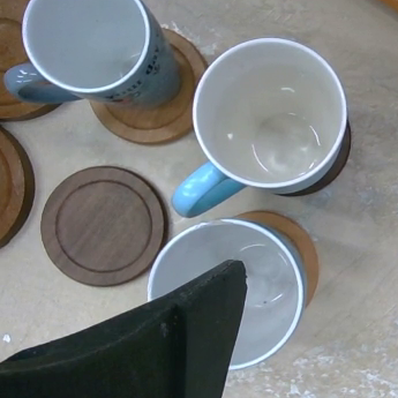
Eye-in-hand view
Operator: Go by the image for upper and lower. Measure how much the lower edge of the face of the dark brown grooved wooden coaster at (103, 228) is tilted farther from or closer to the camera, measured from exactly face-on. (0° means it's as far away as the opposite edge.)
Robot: 0 degrees
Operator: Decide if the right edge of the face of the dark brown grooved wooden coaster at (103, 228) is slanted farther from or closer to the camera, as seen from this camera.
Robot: Closer to the camera
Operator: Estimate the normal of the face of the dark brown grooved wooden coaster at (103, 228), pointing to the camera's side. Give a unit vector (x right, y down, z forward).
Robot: [-0.28, -0.07, -0.96]
